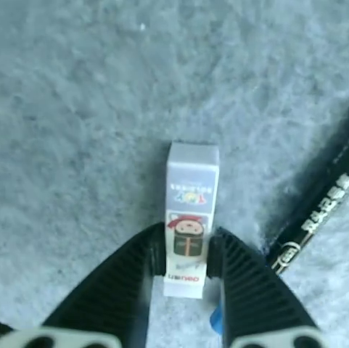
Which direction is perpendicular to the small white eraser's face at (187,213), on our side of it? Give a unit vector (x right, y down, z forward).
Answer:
(-0.10, 0.60, -0.79)
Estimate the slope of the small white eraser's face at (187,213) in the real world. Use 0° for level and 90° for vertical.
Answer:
6 degrees
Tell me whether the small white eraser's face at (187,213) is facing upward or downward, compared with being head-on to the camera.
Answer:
down
